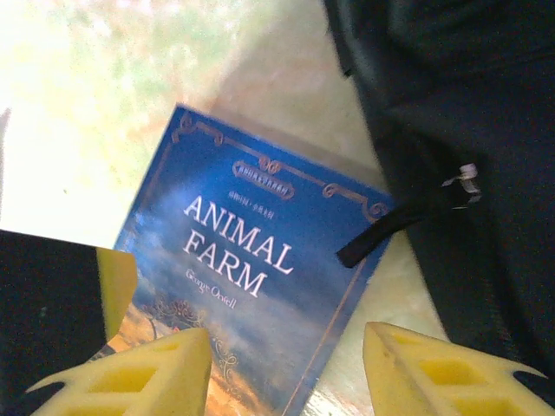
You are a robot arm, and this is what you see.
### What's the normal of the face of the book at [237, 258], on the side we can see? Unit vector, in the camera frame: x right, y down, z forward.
x=-0.36, y=-0.10, z=-0.93

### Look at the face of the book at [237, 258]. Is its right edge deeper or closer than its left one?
Closer

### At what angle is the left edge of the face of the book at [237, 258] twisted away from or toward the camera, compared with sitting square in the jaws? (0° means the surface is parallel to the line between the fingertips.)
Away from the camera by 20 degrees

